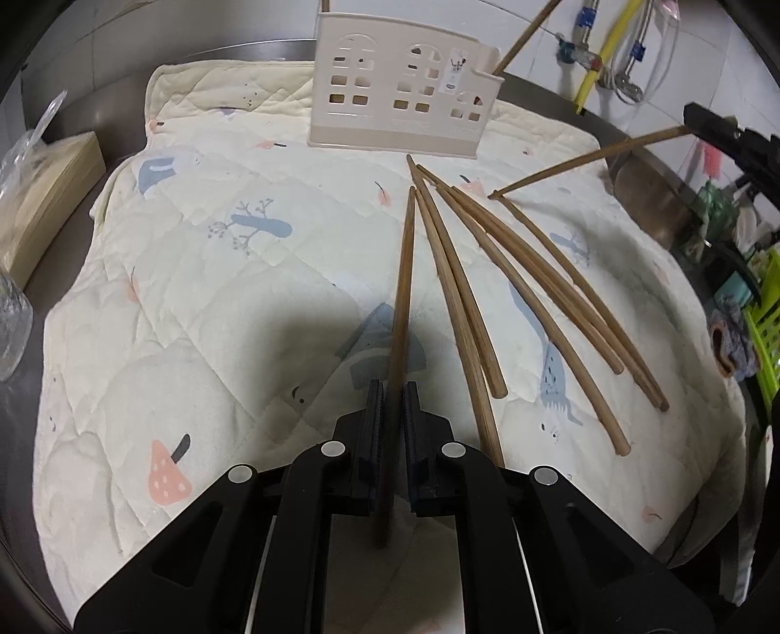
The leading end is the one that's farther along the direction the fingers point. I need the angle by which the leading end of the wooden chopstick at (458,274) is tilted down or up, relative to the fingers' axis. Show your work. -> Ends: upper (407,154); lower (501,398)
Axis, lower to upper (right, down, forward): (-0.15, -0.82, 0.56)
Fingers: (0.00, -0.27, 0.96)
Result: 40° up
